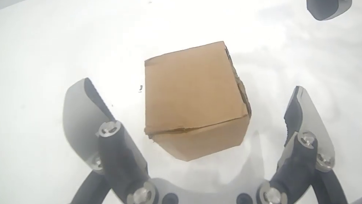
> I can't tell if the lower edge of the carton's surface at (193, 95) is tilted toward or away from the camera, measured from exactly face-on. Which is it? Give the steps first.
Normal (right, down, forward): x=-0.21, y=-0.44, z=-0.87
Result: toward the camera
